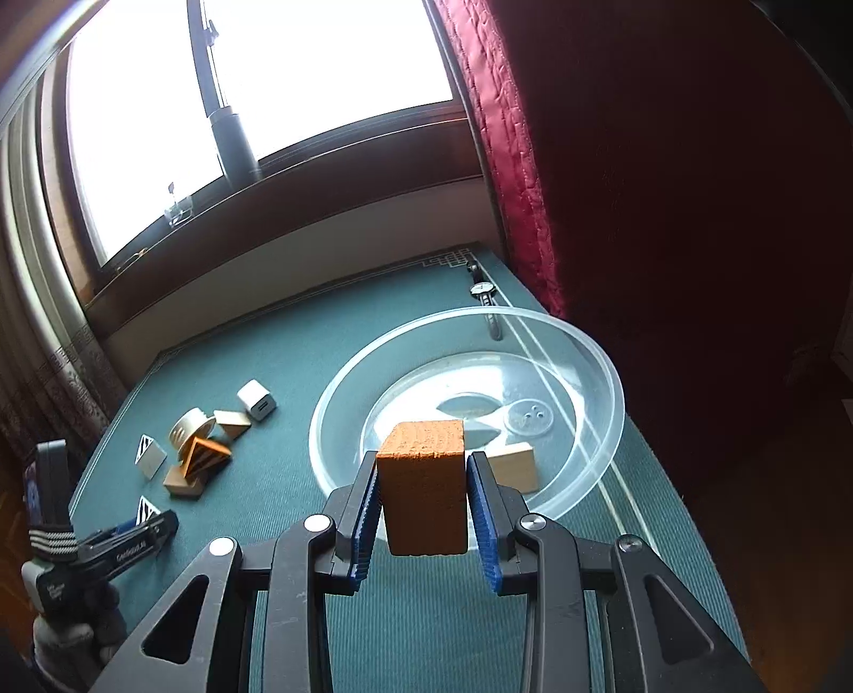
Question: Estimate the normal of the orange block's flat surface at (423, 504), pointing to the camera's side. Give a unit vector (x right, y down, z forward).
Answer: (-0.06, -0.01, -1.00)

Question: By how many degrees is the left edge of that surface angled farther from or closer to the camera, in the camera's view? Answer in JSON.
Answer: {"direction": "farther", "degrees": 4}

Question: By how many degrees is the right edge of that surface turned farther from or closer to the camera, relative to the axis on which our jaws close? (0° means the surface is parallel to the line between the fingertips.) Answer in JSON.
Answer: {"direction": "closer", "degrees": 3}

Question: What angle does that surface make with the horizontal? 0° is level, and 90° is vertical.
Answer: 55 deg

